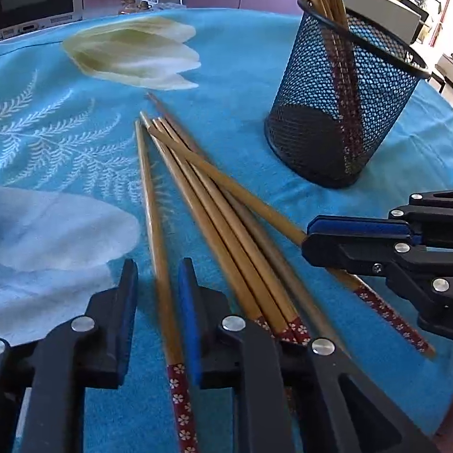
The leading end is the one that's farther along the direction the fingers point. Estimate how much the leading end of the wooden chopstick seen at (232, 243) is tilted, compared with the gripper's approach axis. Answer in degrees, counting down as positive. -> -37
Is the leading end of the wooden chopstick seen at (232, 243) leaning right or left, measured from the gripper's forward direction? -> Left.
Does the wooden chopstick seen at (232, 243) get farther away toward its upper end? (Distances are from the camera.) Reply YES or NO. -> YES
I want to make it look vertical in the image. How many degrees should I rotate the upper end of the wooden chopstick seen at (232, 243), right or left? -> Turn it right by 30 degrees.
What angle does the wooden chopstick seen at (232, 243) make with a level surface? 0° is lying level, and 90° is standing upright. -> 2 degrees.
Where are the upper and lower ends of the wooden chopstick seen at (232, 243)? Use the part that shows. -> (176, 152) and (284, 335)
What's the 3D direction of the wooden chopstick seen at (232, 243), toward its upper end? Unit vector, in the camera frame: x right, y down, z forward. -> [-0.48, -0.79, 0.38]
